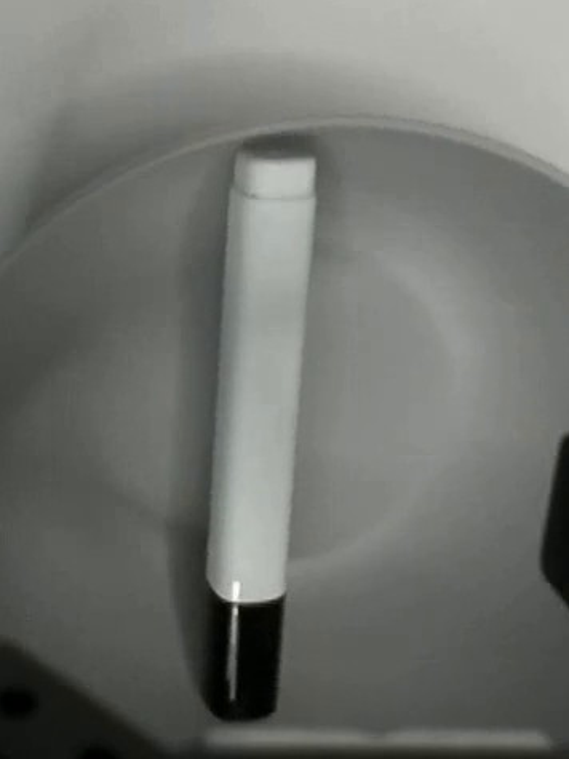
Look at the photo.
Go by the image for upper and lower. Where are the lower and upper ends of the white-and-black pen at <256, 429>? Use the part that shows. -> <234, 721> and <278, 145>
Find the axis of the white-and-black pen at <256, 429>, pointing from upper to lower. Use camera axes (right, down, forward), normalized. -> (-0.08, 0.93, 0.36)
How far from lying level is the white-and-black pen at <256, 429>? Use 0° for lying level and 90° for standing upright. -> 1 degree
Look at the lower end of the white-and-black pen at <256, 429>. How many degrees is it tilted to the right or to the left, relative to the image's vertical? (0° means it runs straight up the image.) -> To the left by 4 degrees
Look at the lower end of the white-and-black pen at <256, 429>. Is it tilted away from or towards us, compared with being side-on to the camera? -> Away from us
